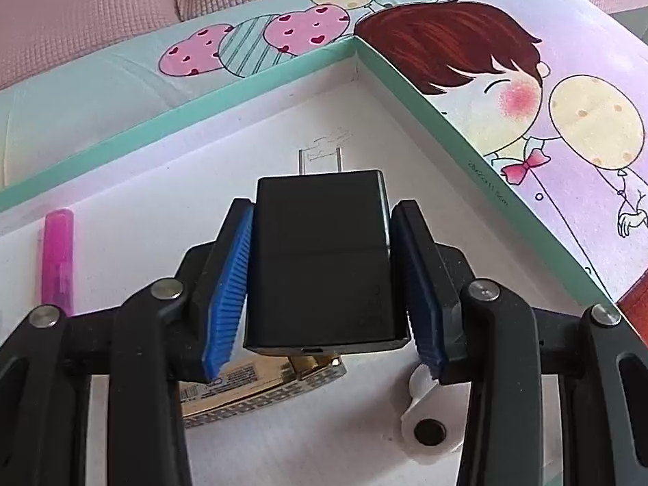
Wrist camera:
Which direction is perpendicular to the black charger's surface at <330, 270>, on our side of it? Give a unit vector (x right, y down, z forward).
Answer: x=-0.07, y=-0.35, z=-0.93
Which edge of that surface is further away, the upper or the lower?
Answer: upper
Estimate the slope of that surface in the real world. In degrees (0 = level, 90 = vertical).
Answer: 8 degrees
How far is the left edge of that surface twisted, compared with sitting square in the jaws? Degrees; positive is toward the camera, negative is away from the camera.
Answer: -5
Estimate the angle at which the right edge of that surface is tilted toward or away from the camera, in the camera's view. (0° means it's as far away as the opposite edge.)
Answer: toward by 4 degrees
